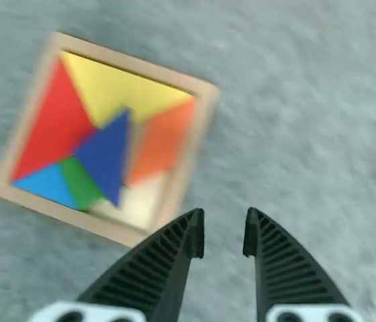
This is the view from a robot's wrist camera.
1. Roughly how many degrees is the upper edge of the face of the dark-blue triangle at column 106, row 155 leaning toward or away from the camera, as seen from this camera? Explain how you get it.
Normal (right, down, forward): x=-0.11, y=-0.08, z=-0.99
Result: Away from the camera by 6°.
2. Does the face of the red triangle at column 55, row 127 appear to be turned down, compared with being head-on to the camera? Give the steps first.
Normal (right, down, forward): x=-0.17, y=-0.13, z=-0.98
Result: No.
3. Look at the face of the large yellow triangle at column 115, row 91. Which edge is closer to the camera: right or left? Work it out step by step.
Normal (right, down, forward): x=-0.11, y=-0.15, z=-0.98
Result: The right edge.
